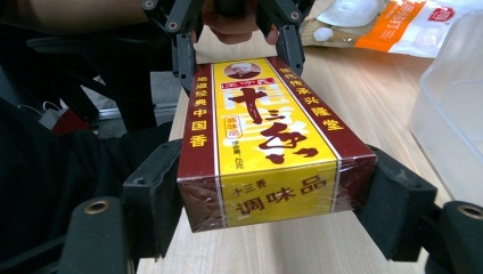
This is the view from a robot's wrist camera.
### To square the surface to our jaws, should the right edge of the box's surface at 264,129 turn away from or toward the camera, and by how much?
turn it away from the camera by 4°

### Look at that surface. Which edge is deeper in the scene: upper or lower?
upper

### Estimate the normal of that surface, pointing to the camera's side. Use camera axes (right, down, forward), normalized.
[-0.05, -0.80, -0.60]

